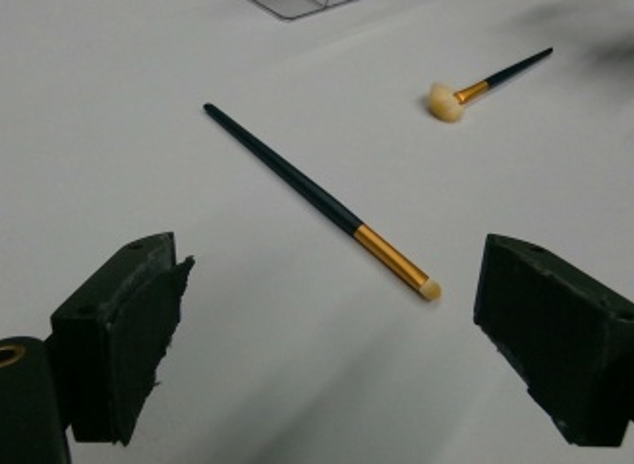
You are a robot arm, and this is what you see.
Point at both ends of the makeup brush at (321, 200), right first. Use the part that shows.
(438, 296) and (205, 104)
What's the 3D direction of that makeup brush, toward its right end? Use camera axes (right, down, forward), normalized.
x=0.71, y=0.62, z=-0.34
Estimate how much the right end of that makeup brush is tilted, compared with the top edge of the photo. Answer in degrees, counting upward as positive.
-39
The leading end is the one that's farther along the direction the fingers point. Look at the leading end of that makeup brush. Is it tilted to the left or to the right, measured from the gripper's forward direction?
Left
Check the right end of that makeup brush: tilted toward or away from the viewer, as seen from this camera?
Toward
